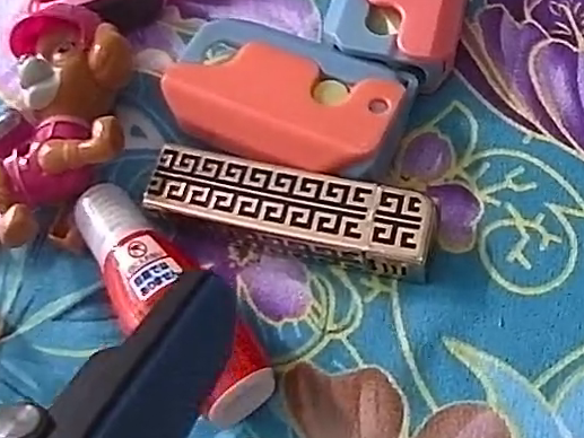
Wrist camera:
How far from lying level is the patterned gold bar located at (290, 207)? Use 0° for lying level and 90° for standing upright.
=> 2°
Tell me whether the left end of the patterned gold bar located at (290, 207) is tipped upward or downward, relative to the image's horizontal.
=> up
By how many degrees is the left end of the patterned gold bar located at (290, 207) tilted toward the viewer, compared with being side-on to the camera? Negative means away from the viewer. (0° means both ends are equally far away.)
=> -18
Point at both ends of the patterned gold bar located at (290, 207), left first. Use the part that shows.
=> (148, 169) and (435, 240)
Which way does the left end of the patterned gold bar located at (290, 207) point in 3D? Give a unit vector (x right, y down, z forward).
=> (-0.93, -0.22, 0.28)
